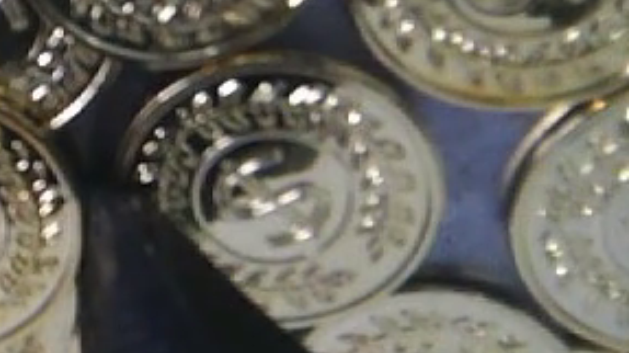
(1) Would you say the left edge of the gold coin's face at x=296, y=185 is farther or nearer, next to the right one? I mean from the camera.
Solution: Nearer
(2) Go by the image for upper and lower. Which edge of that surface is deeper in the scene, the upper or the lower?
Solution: Lower
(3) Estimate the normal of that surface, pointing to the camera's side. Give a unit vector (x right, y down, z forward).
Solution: (0.23, 0.48, -0.85)
